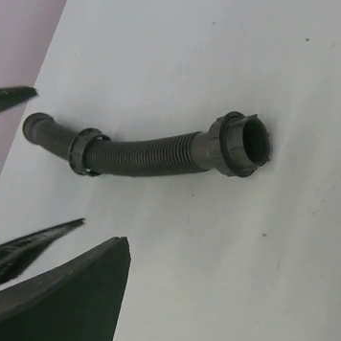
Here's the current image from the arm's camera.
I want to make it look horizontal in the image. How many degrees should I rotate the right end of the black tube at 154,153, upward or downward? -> turn it downward by 1 degree
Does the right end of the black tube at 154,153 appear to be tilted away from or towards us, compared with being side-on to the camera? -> towards us
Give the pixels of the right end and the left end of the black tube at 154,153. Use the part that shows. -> 269,151 and 25,156
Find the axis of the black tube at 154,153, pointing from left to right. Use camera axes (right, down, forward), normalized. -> [0.71, 0.01, -0.70]
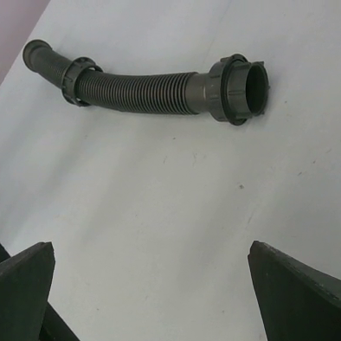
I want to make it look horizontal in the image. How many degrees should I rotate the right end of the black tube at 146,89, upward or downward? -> turn it upward by 6 degrees
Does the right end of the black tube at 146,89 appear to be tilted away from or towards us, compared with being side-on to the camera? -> towards us
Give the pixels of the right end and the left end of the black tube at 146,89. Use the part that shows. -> 266,101 and 23,77
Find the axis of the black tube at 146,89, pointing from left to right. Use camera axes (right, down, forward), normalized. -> [0.76, 0.22, -0.61]
